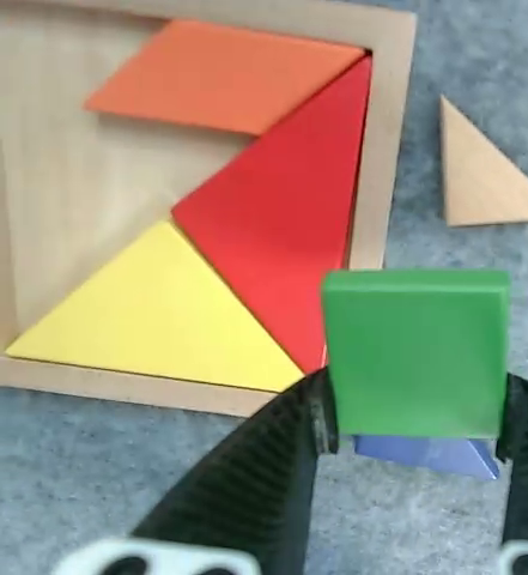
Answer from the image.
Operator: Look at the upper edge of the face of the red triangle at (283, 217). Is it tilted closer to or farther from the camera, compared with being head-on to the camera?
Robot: closer
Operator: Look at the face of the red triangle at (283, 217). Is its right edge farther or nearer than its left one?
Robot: nearer
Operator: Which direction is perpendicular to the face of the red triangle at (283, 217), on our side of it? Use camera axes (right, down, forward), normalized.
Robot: [-0.23, 0.30, -0.93]
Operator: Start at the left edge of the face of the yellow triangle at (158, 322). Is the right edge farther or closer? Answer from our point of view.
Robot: closer
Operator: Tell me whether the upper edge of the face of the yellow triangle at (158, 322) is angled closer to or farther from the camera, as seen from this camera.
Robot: closer
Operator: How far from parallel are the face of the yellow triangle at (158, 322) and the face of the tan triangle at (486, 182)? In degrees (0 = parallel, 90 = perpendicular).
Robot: 4°
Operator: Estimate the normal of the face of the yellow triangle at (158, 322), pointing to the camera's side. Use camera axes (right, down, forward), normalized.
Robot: [-0.24, 0.30, -0.92]
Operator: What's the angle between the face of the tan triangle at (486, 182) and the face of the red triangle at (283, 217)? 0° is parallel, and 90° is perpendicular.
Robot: 4°
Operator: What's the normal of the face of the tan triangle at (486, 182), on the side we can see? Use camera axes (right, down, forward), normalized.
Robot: [-0.22, 0.23, -0.95]
